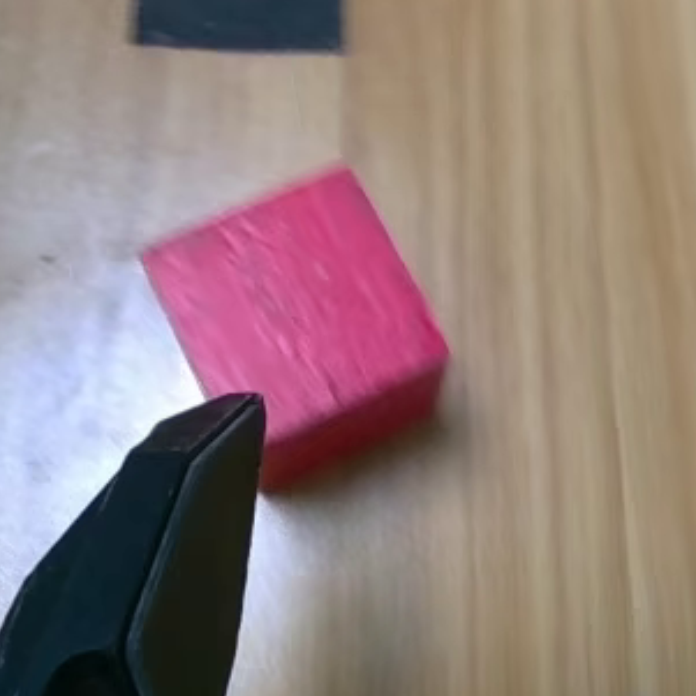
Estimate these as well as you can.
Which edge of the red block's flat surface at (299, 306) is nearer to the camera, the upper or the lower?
The lower edge.
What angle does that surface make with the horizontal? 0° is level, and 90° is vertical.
3°.
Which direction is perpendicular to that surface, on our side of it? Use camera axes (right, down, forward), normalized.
(0.05, -0.32, -0.95)
